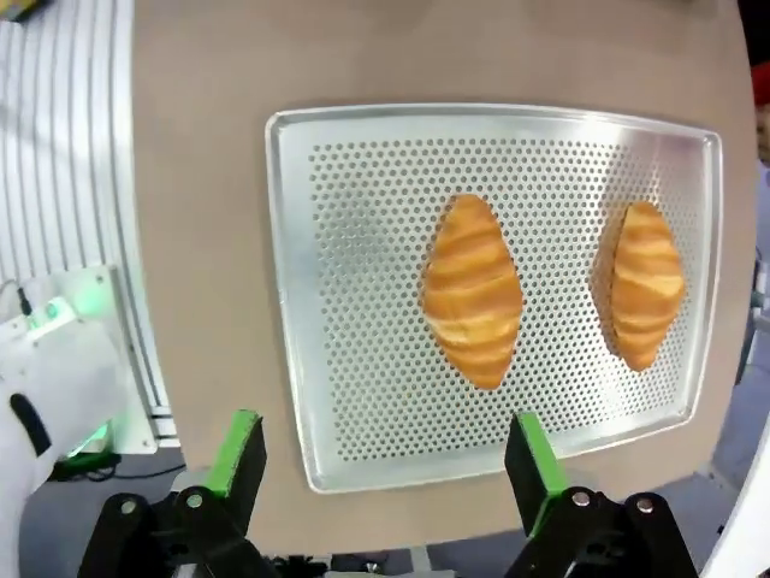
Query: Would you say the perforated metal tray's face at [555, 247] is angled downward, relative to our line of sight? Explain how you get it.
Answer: Normal (right, down, forward): x=0.09, y=0.22, z=-0.97
Result: yes
